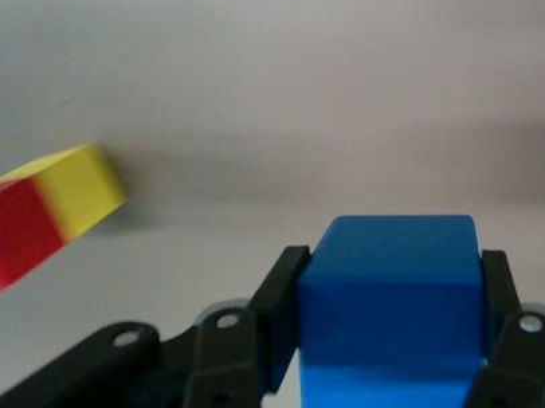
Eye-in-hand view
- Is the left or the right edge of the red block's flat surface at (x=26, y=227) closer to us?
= Left.
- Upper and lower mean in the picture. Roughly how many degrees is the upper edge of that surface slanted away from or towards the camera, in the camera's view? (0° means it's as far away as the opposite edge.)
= Away by 13°.
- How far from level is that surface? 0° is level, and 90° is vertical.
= 88°.
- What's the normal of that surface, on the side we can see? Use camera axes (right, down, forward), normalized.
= [0.86, -0.21, -0.47]
